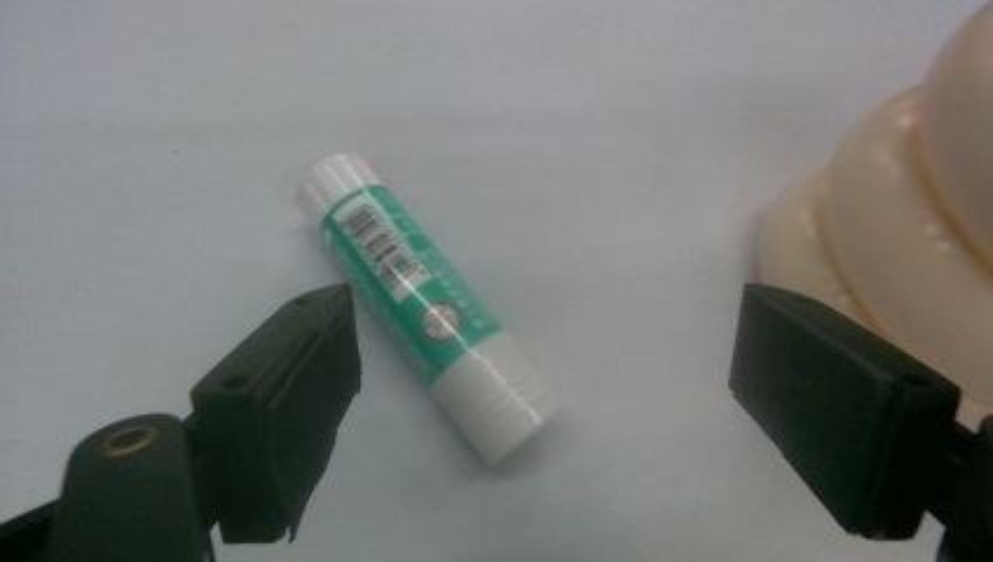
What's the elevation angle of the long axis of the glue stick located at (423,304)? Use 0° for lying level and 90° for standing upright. 1°
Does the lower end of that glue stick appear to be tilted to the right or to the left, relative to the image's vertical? To the right
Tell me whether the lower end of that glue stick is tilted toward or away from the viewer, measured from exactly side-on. Toward the viewer
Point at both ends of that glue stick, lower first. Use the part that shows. (526,439) and (317,164)
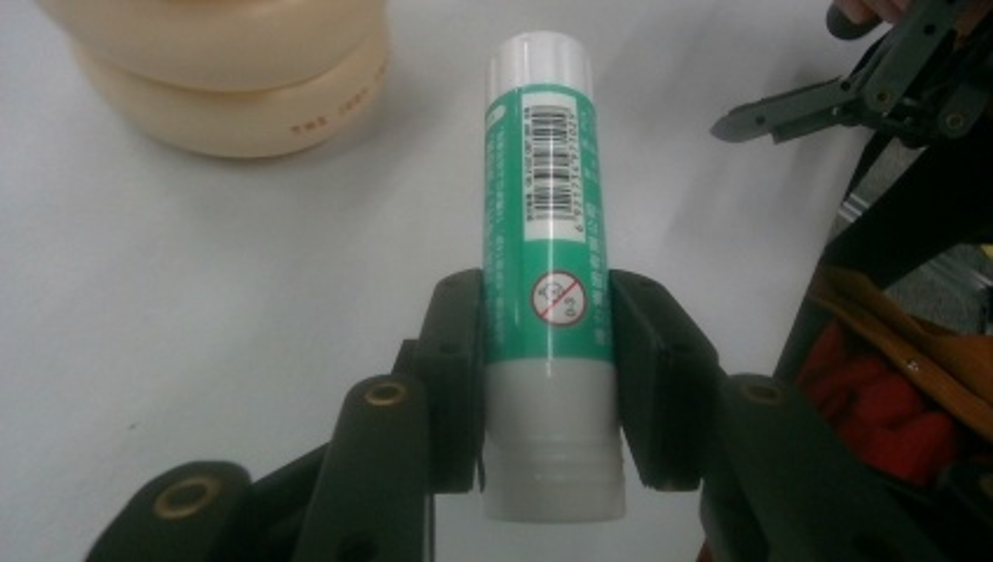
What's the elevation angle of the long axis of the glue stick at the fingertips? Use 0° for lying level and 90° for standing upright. 2°
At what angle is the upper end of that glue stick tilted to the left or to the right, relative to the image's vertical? 1° to the left
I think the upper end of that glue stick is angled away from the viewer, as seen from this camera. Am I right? Yes
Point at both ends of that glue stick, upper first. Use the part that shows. (545,32) and (551,521)
